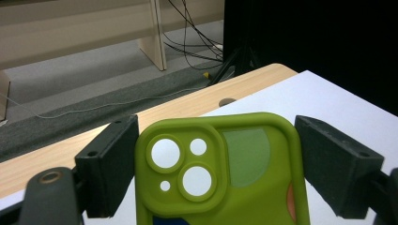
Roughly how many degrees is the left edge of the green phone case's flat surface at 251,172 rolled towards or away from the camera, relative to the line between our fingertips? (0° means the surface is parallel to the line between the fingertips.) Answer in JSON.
{"direction": "none", "degrees": 0}
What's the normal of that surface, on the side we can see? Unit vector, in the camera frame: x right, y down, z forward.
[0.00, -0.08, -1.00]
